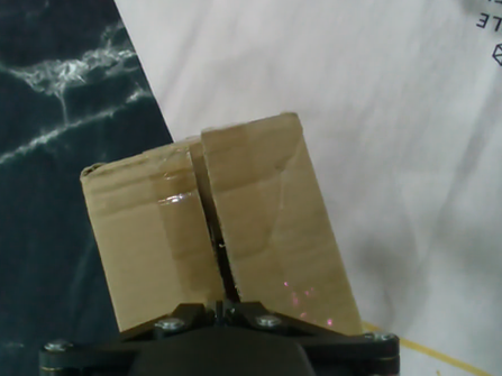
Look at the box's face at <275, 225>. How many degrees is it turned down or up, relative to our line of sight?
Up by 4°
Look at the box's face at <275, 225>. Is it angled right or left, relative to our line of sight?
Right
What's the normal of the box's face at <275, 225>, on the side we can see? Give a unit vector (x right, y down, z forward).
(0.51, -0.12, -0.85)
